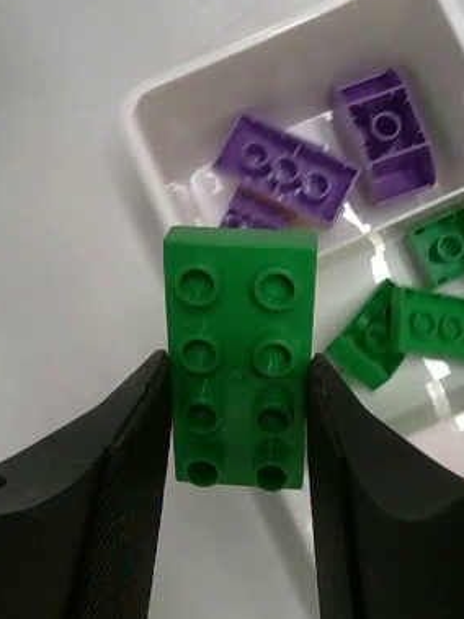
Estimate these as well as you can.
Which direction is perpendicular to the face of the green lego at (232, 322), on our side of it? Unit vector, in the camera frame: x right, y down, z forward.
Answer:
(-0.09, 0.40, -0.91)
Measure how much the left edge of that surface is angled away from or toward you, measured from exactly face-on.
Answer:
5 degrees away
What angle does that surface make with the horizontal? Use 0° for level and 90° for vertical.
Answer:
26 degrees
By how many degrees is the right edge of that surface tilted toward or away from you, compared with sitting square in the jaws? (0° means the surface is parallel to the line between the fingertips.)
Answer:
2 degrees toward
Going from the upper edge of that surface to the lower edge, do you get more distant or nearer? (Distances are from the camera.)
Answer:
More distant
